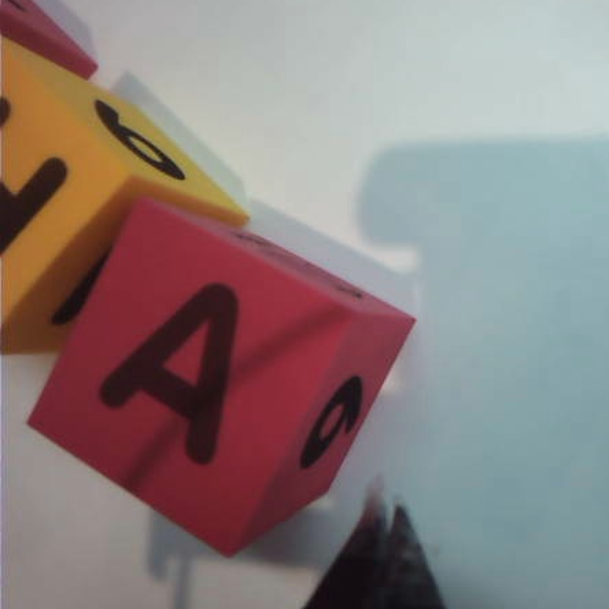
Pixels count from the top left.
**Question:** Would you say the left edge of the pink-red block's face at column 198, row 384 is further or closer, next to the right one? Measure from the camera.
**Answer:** further

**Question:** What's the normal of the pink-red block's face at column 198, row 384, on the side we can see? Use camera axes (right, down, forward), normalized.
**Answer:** [-0.37, -0.04, -0.93]

